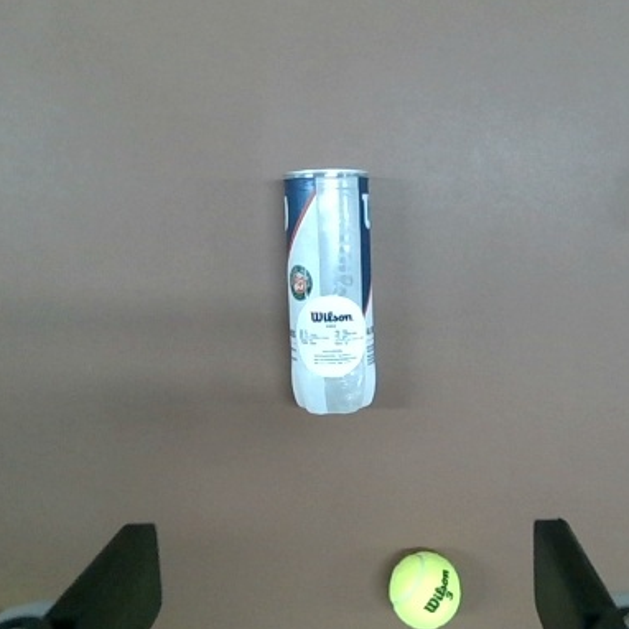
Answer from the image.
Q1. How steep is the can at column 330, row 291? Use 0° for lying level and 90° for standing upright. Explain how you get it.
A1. Ends: lower column 336, row 413; upper column 324, row 169
Axis, upper to lower (right, down, forward): x=0.05, y=0.99, z=0.12
Up: x=-0.12, y=0.14, z=-0.98
Result: 1°

